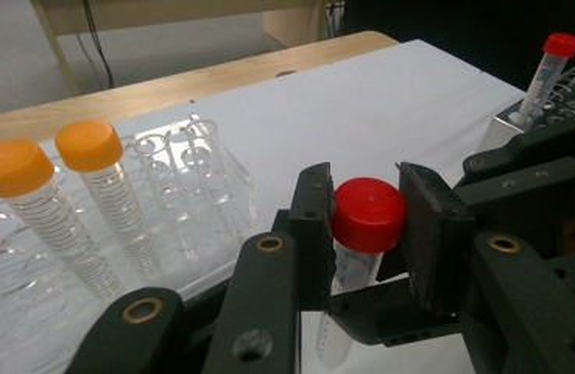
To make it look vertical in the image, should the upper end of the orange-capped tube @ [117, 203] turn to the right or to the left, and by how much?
turn it right by 26 degrees
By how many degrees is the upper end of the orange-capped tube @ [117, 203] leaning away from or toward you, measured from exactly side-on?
toward by 47 degrees
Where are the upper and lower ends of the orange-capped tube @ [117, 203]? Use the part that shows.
[78, 122] and [153, 277]
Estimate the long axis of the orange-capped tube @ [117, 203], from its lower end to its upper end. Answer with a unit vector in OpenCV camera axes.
(0.04, -0.69, -0.72)
